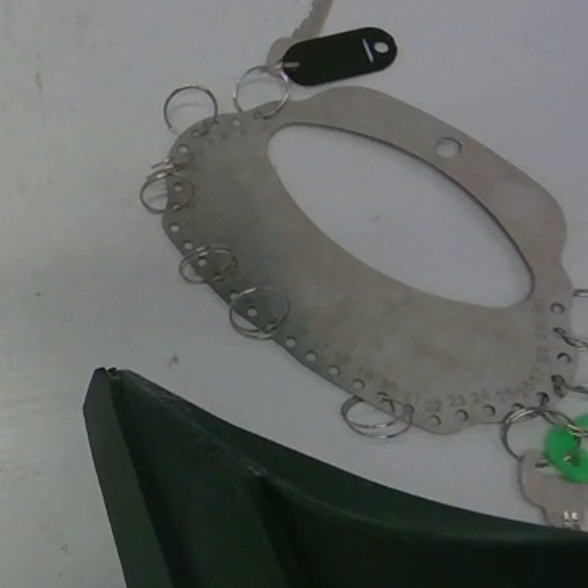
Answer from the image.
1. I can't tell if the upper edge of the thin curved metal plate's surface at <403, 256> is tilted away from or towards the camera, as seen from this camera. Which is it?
Away
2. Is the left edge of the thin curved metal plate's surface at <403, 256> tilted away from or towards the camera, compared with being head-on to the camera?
Towards
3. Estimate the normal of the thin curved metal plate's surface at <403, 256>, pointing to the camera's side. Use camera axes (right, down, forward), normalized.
[0.30, -0.25, -0.92]
